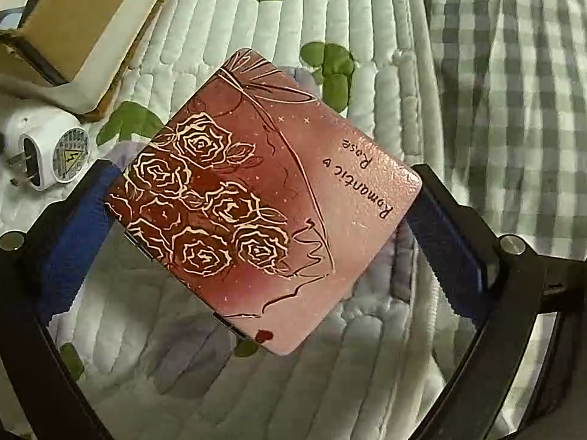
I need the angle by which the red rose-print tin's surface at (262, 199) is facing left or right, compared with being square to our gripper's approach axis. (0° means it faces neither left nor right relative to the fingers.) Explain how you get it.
Normal (right, down, forward): [0.08, -0.05, -1.00]
Fingers: [-0.08, -0.63, 0.77]
Result: 0 degrees
